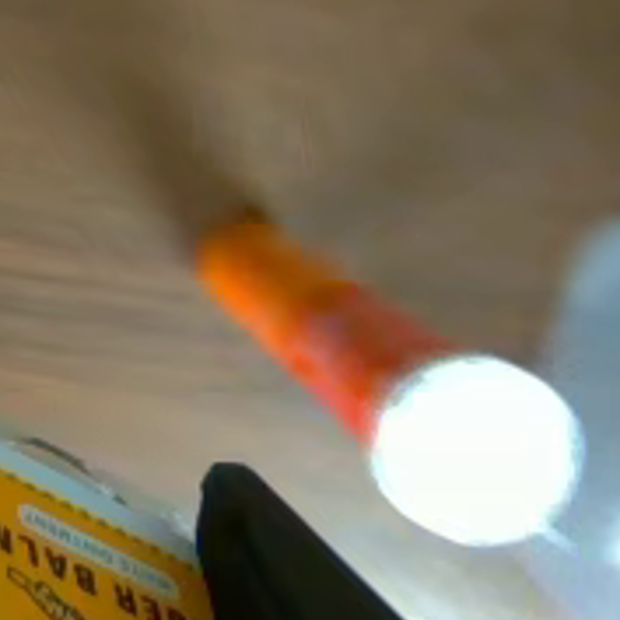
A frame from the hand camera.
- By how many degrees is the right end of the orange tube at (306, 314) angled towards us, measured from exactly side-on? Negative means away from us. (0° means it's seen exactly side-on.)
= 65
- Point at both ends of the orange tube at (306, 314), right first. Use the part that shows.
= (406, 402) and (211, 231)
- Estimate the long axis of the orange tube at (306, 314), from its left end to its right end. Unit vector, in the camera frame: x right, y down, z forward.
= x=0.33, y=0.29, z=-0.90
